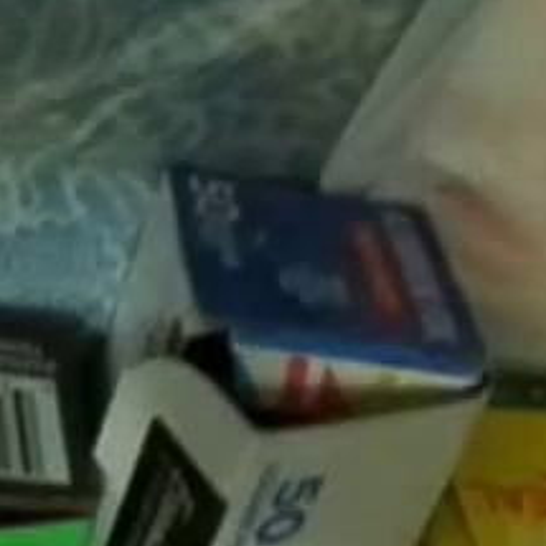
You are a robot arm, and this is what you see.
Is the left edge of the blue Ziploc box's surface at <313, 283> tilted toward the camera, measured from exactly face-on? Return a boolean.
True
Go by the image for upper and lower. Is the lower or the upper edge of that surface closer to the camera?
The lower edge.
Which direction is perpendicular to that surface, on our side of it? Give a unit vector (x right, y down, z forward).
(0.28, -0.78, -0.56)
